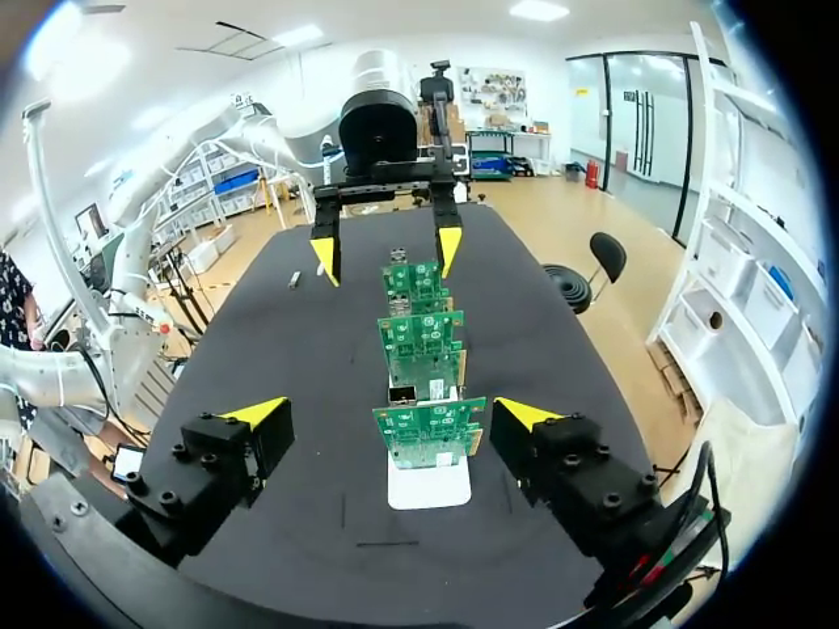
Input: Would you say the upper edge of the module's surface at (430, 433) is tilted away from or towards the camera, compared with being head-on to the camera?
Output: towards
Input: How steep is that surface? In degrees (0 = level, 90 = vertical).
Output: 89 deg
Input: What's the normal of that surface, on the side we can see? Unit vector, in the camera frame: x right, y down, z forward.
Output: (0.06, 0.64, -0.77)
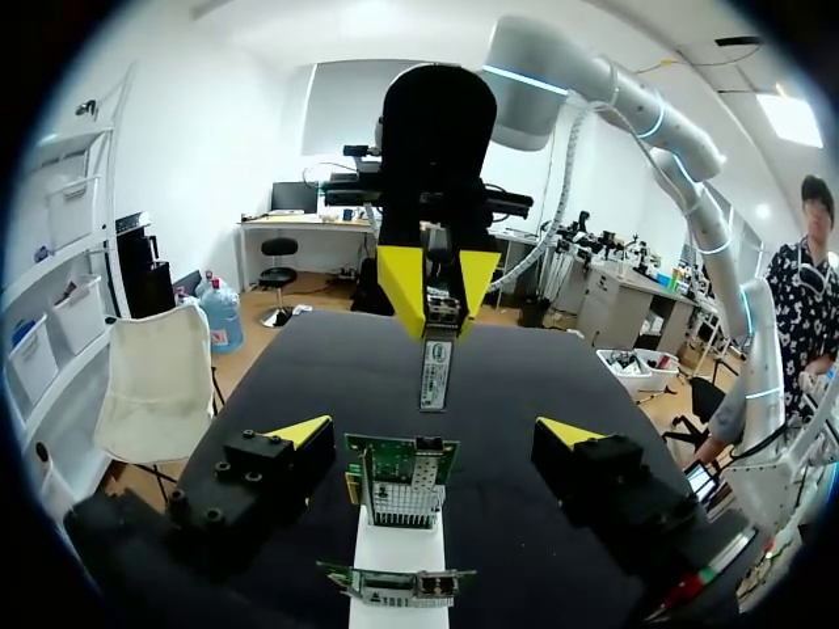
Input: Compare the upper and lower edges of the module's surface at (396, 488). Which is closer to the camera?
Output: upper
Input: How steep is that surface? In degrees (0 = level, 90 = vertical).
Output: 86 deg
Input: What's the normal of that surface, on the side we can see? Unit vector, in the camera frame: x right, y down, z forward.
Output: (-0.03, 0.36, -0.93)
